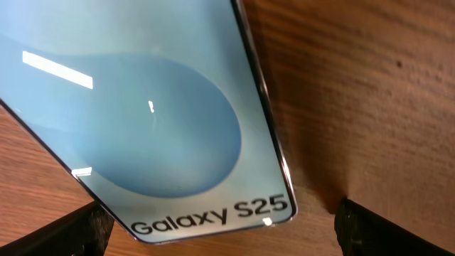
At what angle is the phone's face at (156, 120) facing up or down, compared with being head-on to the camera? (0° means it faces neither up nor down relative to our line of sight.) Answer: 32 degrees down
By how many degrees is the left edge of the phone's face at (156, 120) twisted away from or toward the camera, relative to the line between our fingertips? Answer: 2 degrees toward the camera
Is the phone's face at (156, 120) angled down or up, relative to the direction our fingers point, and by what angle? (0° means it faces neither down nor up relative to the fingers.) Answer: 7 degrees down
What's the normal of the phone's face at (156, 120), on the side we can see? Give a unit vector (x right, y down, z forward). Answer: (0.03, 0.54, -0.84)
